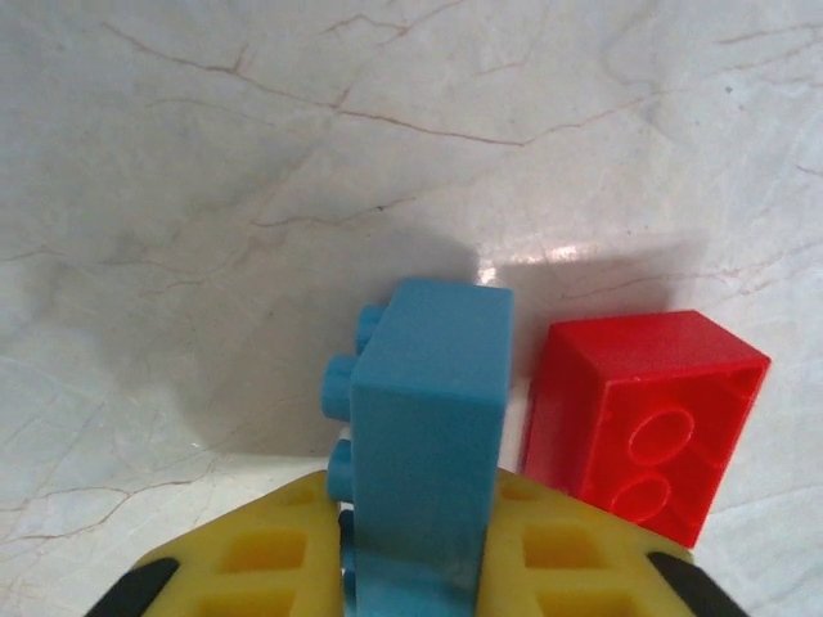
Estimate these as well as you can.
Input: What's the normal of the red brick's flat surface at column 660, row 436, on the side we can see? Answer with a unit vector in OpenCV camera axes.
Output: x=0.18, y=0.44, z=-0.88
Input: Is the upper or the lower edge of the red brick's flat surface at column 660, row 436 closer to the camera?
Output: the upper edge
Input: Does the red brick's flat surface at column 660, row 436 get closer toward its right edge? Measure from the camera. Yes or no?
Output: no
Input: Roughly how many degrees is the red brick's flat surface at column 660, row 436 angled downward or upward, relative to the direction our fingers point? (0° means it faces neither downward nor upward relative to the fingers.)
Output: downward by 1°
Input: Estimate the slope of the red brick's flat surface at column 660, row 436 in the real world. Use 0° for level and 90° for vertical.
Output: 3°
